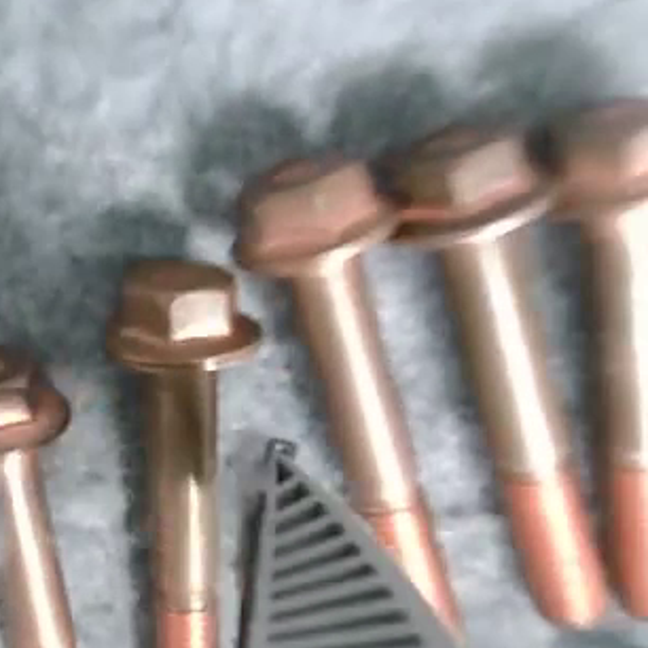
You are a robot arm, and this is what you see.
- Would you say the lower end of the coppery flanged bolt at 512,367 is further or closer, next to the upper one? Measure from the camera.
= Further.
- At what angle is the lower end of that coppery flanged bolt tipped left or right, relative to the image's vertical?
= Right by 15 degrees.
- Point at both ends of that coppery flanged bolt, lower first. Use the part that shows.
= 579,624 and 449,127
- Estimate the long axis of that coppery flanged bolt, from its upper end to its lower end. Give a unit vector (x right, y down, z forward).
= [0.27, 0.85, 0.46]
